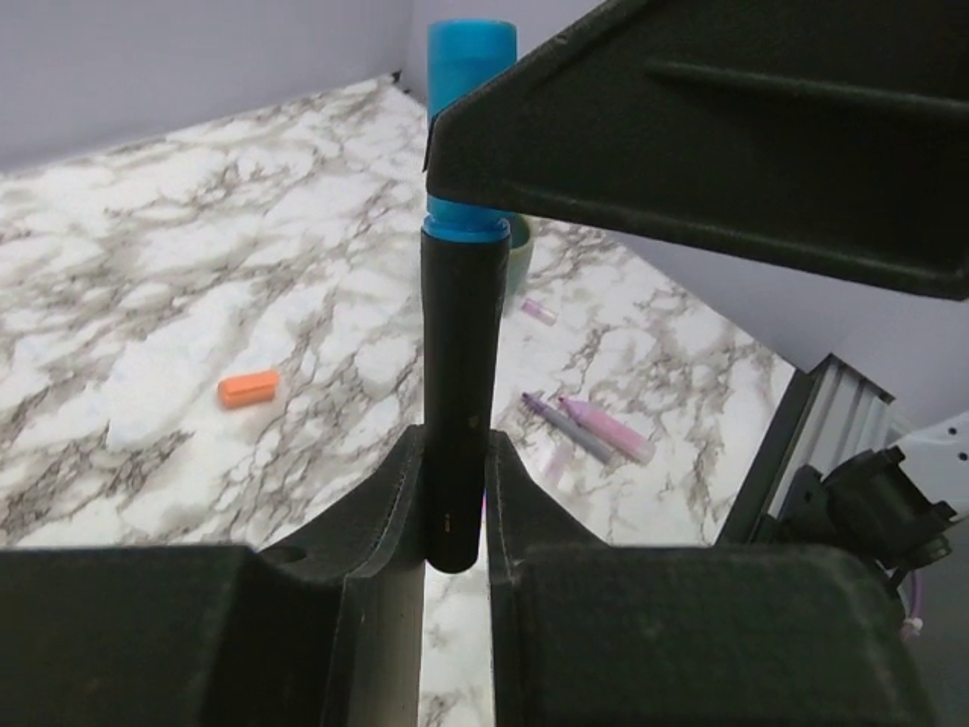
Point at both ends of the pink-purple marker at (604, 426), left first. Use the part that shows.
(558, 398) and (652, 456)
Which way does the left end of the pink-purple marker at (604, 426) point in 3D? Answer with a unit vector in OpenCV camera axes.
x=-0.85, y=-0.53, z=0.04
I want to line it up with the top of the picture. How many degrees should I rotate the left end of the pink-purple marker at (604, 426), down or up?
turn it down by 32°
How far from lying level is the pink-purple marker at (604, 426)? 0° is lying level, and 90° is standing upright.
3°
